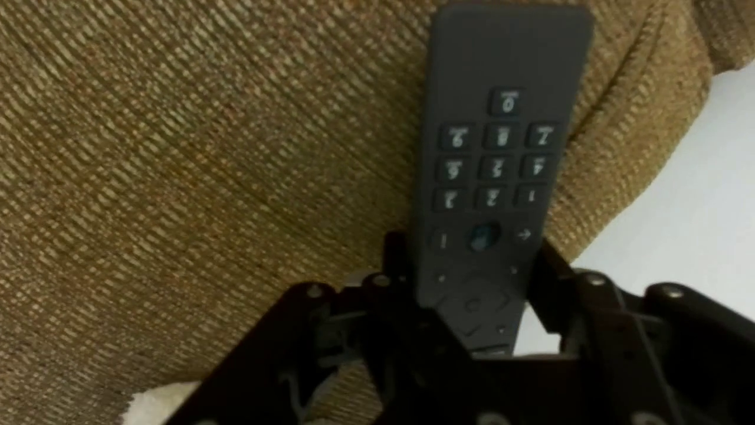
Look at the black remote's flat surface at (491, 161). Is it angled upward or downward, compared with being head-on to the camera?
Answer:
Downward.
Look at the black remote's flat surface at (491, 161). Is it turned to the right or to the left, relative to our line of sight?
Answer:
To the right.
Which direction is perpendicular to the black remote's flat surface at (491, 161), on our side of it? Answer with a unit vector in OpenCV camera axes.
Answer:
x=0.12, y=0.41, z=-0.90
